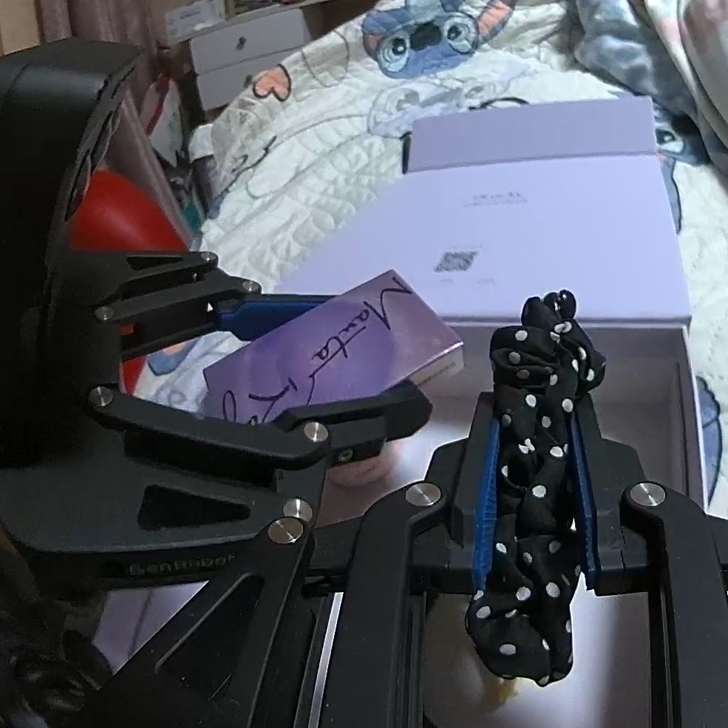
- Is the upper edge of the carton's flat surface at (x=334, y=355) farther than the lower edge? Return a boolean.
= true
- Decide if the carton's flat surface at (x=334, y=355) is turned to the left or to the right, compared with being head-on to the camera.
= left
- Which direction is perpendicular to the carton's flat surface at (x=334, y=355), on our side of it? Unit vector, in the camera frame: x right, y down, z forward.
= [-0.22, -0.58, -0.78]
